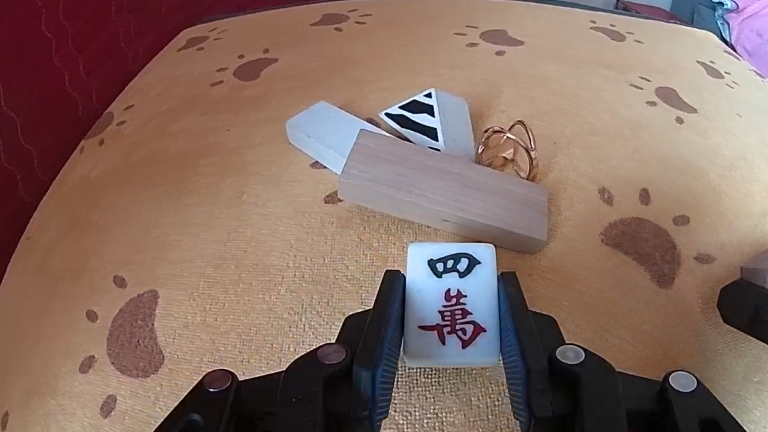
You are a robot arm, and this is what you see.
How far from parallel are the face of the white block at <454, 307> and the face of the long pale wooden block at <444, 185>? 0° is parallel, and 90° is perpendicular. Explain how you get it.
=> Normal (right, down, forward): (-0.05, -0.54, -0.84)
Other normal: (0.07, -0.43, -0.90)
Result: 10°
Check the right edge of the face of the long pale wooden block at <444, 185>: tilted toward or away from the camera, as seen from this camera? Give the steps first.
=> Normal (right, down, forward): (0.07, -0.43, -0.90)
Result: away
